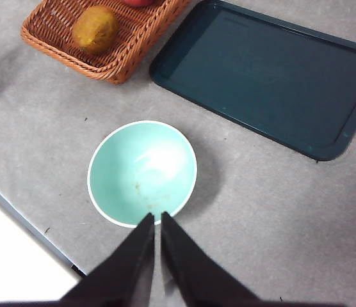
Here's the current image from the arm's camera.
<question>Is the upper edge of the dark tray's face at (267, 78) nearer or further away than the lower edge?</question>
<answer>further away</answer>
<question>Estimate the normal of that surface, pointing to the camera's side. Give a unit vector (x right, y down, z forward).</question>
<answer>(-0.15, -0.38, -0.91)</answer>
